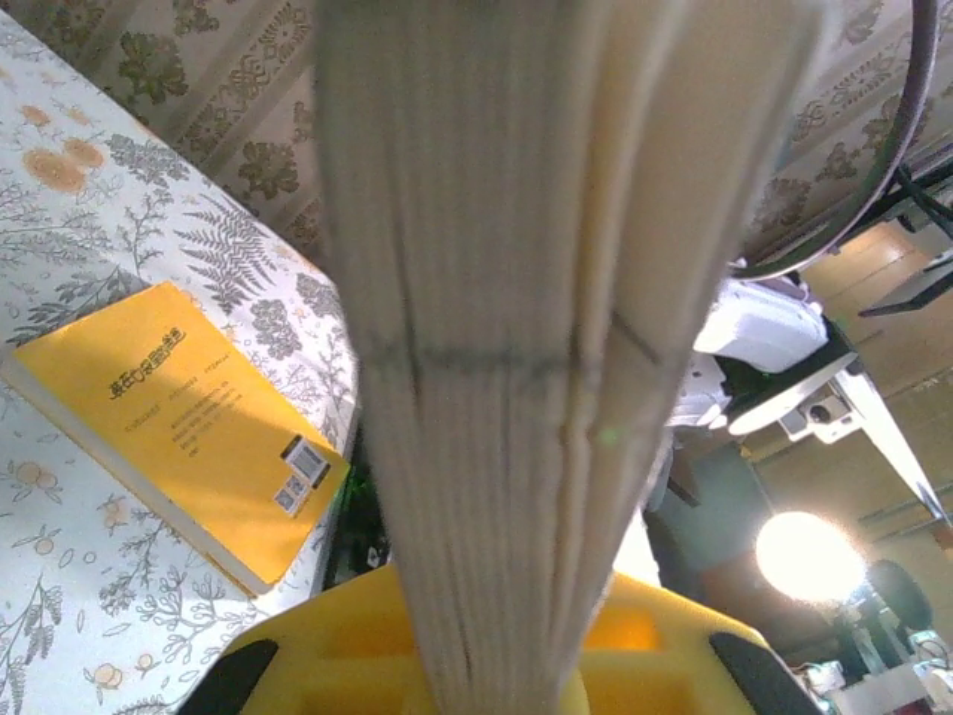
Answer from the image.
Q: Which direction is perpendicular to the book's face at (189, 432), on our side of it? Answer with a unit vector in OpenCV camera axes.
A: x=0.74, y=-0.53, z=-0.41
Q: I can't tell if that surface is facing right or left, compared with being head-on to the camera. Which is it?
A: right
